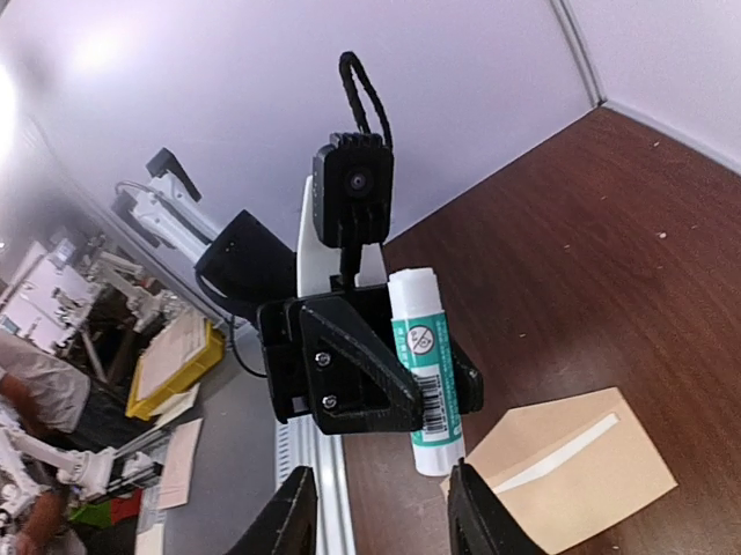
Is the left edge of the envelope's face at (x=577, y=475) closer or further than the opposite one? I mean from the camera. Further.
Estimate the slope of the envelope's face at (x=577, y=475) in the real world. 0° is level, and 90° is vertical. 1°.
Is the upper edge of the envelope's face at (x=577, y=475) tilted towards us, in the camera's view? No.
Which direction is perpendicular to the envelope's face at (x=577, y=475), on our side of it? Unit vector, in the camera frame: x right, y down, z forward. (-0.55, -0.62, -0.56)
